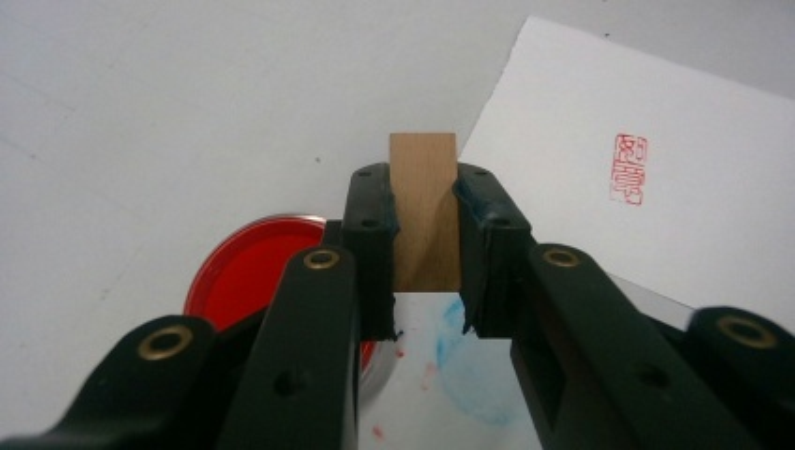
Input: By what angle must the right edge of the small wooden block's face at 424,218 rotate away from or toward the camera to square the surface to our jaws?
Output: Turn it 2 degrees toward the camera
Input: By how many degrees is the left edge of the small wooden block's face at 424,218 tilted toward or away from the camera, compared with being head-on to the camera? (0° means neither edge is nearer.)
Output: 6 degrees toward
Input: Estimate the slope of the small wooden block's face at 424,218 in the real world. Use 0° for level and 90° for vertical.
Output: 21 degrees
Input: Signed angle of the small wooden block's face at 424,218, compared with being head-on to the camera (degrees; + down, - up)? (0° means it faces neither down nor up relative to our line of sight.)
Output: 1
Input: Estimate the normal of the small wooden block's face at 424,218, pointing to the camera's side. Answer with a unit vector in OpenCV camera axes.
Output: (0.03, 0.04, -1.00)
